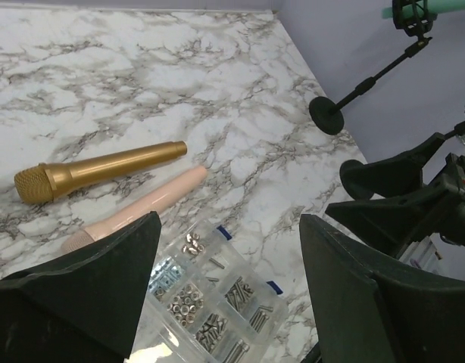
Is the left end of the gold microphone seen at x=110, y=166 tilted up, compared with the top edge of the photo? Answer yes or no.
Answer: no
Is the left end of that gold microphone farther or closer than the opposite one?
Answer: closer
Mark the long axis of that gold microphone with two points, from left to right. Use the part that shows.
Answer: x=17, y=191 and x=186, y=145
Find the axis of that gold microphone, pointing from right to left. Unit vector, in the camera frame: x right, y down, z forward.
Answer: [-0.68, 0.30, -0.67]
